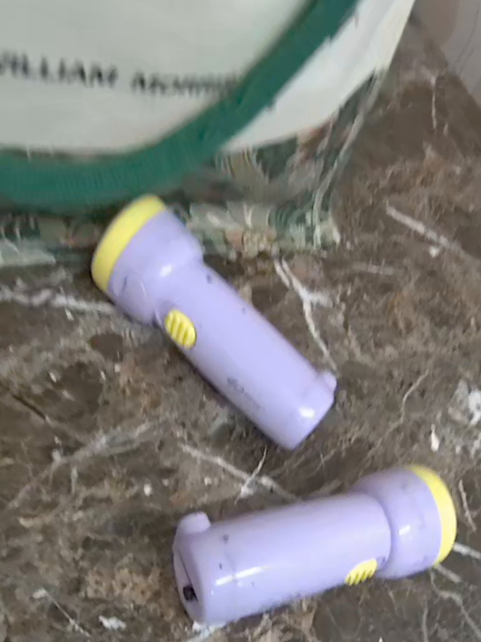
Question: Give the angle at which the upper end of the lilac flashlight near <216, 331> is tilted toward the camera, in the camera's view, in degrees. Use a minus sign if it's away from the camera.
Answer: -6

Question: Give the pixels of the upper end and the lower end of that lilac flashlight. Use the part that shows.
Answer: <109, 223> and <313, 428>

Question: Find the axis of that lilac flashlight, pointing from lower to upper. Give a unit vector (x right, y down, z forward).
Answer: [-0.73, -0.67, 0.09]

